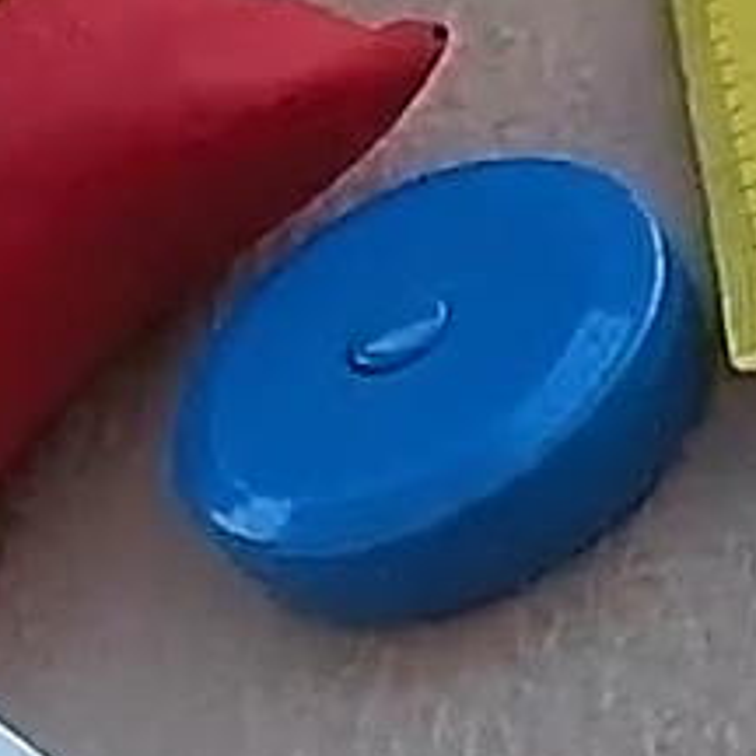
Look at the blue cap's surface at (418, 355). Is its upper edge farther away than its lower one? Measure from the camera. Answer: yes
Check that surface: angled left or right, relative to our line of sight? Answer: left
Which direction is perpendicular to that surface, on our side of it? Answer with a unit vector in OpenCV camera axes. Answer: (-0.50, -0.62, -0.61)
